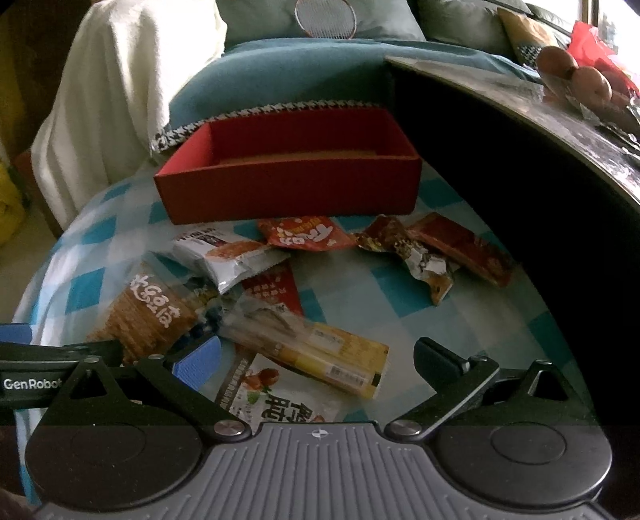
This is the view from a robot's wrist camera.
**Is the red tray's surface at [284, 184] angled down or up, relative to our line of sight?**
Down

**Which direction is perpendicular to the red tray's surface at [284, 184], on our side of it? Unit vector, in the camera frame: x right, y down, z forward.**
(0.03, 0.69, -0.72)

